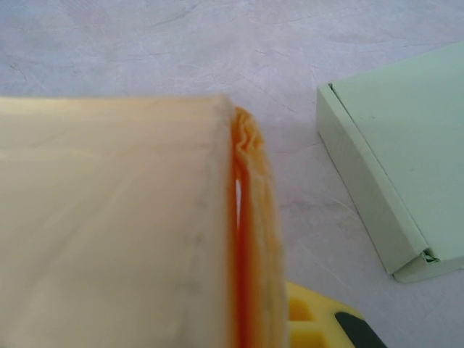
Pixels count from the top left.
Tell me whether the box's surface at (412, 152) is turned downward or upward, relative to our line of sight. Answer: up
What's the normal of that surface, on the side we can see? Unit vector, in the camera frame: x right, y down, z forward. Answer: (-0.22, -0.49, -0.84)
